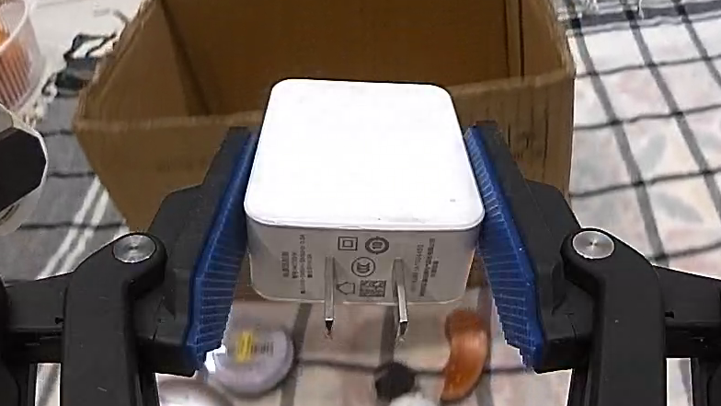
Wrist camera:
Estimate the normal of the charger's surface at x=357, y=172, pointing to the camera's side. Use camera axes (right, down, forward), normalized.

[0.03, -0.64, -0.77]

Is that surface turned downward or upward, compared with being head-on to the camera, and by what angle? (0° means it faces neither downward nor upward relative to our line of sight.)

43 degrees up

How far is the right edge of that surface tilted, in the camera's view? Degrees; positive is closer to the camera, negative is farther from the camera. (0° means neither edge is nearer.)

-2

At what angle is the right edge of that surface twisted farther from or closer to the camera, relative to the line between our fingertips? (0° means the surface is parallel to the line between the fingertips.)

1 degree farther

